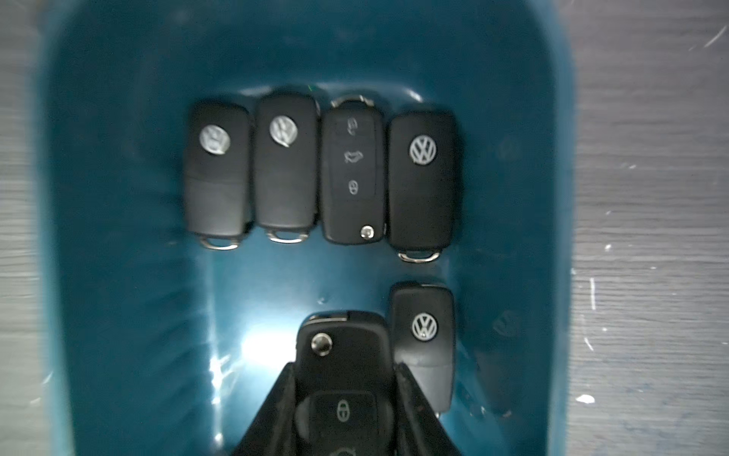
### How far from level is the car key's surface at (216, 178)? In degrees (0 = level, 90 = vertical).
3 degrees

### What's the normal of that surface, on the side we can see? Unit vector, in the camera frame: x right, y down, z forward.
[0.06, 0.10, -0.99]

